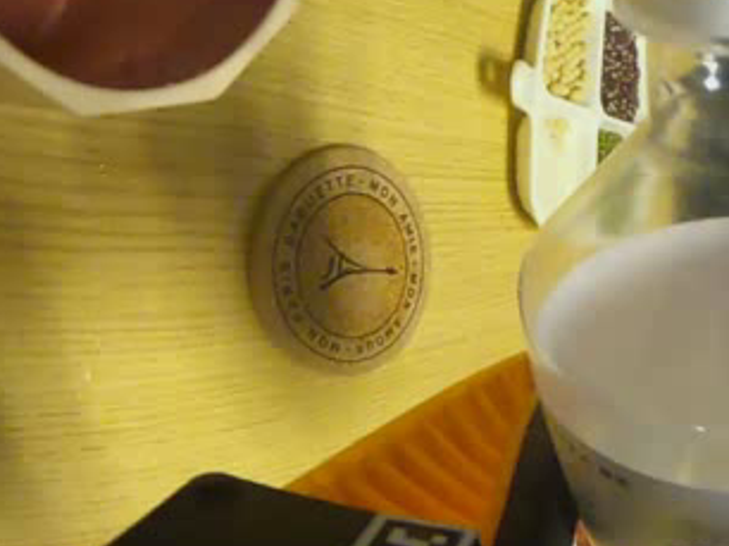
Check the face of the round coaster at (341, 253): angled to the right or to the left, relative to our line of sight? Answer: Right.
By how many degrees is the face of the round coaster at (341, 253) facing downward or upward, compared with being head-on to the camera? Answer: Down by 4 degrees.
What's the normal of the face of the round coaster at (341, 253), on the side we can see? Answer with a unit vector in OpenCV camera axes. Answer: [0.70, 0.06, -0.71]
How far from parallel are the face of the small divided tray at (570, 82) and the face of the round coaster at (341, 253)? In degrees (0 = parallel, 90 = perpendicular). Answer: 9 degrees.
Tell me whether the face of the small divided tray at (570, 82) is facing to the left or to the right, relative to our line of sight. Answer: Right.
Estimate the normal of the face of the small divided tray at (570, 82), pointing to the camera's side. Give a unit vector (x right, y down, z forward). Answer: [0.58, 0.04, -0.82]
